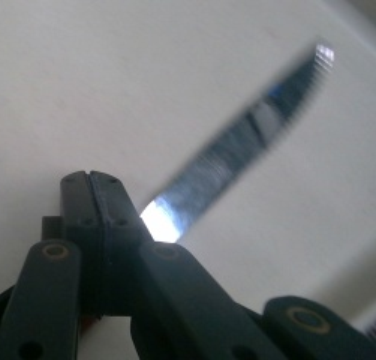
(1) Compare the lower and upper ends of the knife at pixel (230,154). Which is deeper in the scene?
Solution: the upper end
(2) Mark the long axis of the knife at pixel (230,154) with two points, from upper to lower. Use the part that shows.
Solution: (334,49) and (150,235)
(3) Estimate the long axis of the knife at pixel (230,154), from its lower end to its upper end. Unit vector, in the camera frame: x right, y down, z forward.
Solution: [0.65, -0.70, 0.31]
